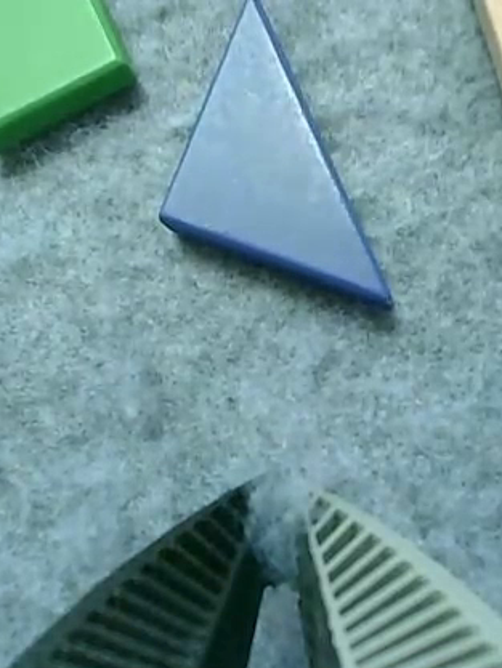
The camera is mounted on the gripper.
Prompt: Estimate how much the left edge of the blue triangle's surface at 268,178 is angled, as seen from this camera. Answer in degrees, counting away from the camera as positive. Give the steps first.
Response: Normal (right, down, forward): [-0.23, -0.17, -0.96]
Result: 13

